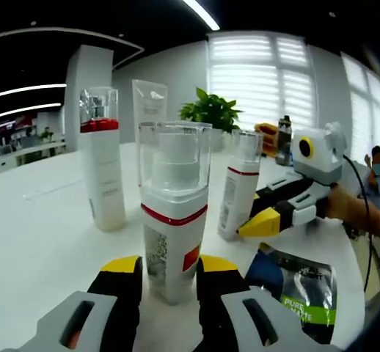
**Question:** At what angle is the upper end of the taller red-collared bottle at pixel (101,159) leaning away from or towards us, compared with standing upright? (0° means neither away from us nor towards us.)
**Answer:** away by 3 deg

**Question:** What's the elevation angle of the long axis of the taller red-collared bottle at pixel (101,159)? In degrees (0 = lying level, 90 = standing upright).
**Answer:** 87 deg

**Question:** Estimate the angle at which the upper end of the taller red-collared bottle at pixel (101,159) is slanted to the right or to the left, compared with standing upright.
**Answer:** 0 deg

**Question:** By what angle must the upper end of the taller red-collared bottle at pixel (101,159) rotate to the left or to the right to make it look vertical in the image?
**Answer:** turn it right by 5 deg

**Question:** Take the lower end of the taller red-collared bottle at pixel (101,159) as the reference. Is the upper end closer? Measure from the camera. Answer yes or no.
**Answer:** yes

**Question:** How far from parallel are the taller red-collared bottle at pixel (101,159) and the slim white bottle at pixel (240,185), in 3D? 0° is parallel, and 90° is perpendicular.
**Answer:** 5 deg

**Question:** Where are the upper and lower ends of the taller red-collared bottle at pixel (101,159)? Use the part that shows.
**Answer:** (99,87) and (111,230)

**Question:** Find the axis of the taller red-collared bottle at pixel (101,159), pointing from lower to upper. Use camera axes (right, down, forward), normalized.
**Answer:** [0.03, -0.97, -0.25]

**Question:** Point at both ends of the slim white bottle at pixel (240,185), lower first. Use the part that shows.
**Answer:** (225,239) and (249,131)

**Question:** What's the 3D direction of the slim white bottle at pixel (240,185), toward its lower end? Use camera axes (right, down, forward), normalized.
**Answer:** [-0.10, 0.95, 0.31]

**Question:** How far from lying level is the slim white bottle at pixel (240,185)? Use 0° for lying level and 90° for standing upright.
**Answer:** 88 deg

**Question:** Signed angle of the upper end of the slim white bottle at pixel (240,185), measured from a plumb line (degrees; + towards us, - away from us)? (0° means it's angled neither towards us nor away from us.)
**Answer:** 0

